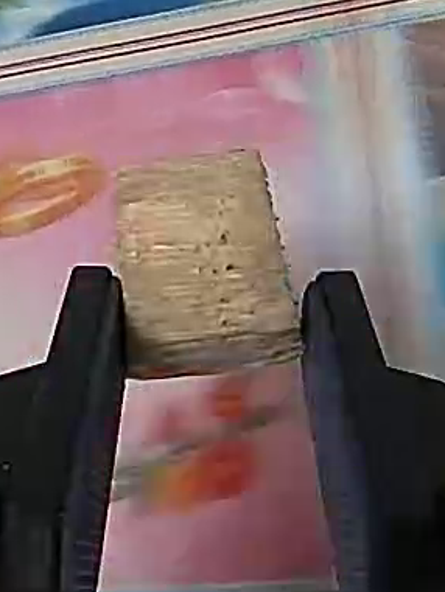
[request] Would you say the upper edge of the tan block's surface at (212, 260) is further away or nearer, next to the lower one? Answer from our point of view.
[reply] Further away
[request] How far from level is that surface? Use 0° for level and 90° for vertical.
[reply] 11 degrees
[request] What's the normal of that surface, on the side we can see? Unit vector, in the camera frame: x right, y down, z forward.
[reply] x=-0.07, y=-0.52, z=-0.85
